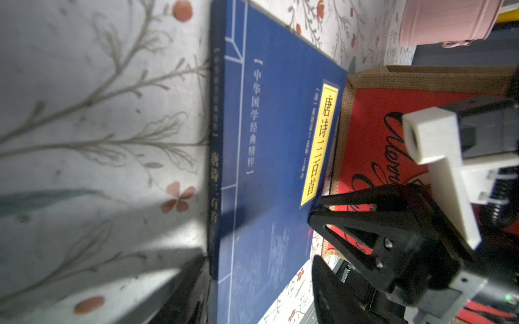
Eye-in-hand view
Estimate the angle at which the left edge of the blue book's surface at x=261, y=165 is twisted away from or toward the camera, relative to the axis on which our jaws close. toward by 48°
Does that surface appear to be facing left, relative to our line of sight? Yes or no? no
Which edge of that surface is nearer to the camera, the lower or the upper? upper
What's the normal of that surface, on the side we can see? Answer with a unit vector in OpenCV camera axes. (0.75, 0.26, -0.61)
